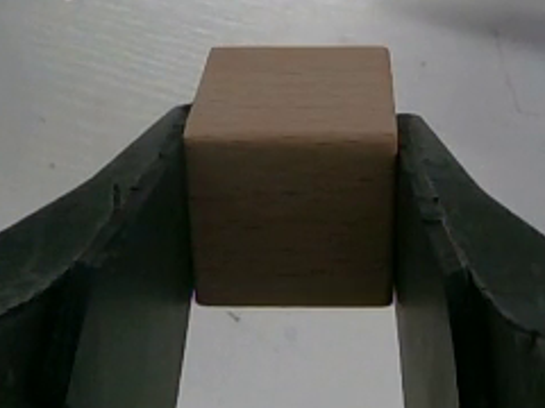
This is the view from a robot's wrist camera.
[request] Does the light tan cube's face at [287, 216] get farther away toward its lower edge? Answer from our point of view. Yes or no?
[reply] Yes.
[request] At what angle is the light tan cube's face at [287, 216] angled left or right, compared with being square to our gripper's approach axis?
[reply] 2 deg left.
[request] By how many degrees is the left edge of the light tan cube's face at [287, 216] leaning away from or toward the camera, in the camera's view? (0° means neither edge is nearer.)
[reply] 6 deg away from the camera.
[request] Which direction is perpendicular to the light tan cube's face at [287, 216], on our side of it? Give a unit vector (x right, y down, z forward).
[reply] x=-0.10, y=0.59, z=-0.80
